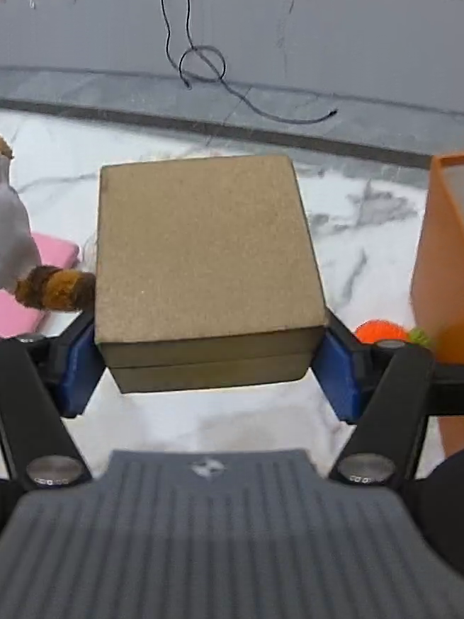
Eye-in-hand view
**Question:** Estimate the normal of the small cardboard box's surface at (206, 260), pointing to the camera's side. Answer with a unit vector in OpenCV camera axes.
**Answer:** (0.02, -0.43, -0.90)

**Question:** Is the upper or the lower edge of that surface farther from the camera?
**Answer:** The upper edge

